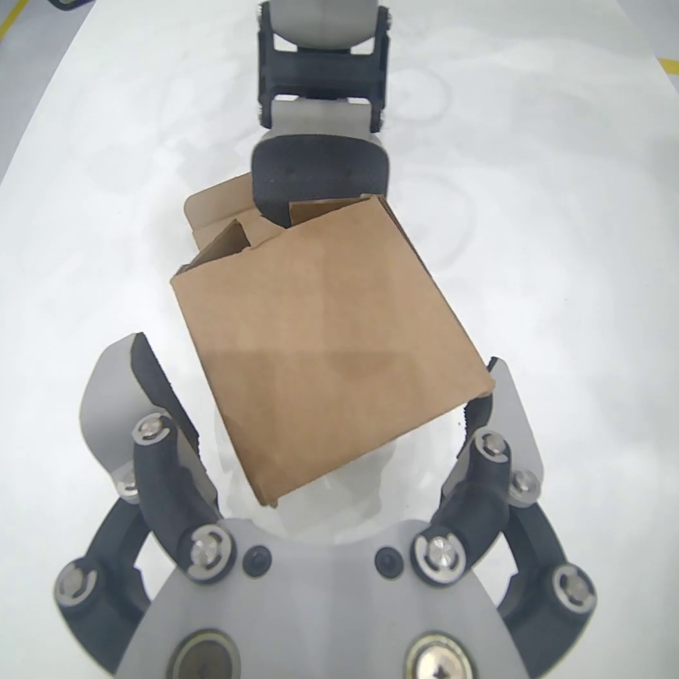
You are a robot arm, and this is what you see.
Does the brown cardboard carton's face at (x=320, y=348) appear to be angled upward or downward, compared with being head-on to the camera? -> Up
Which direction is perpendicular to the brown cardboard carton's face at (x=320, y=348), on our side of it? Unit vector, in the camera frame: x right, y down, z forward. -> (0.05, -0.29, -0.96)
